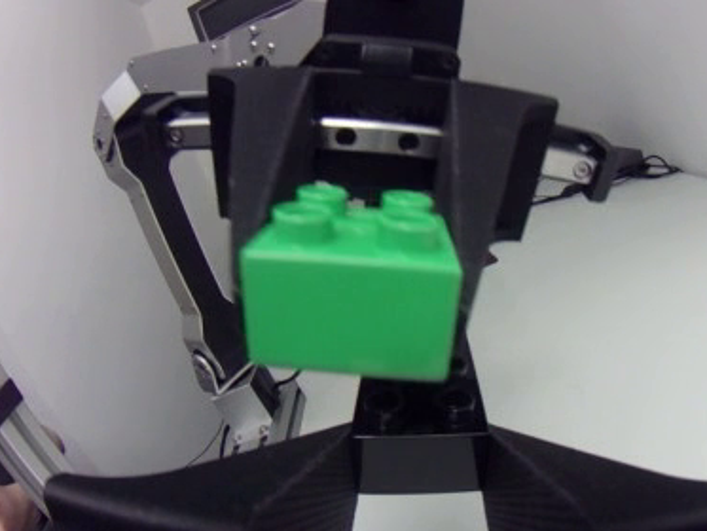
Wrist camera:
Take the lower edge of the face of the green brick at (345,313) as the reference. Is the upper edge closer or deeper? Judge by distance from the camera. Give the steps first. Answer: Normal (right, down, forward): [-0.11, 0.35, -0.93]
Result: Closer
